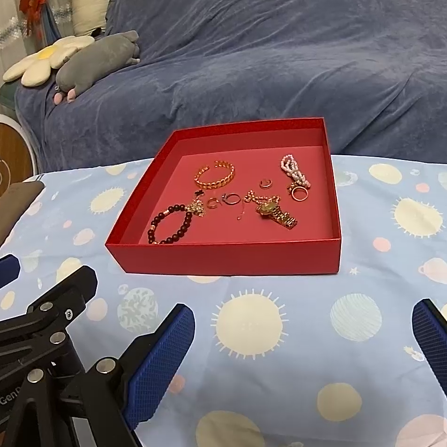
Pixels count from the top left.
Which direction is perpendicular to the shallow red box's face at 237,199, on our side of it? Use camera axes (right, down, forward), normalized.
[-0.23, -0.69, -0.69]
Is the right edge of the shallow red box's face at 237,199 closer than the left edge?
Yes.
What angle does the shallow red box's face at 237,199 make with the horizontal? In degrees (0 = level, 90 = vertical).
1 degree.
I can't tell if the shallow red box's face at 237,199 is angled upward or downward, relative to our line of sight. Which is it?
Up.
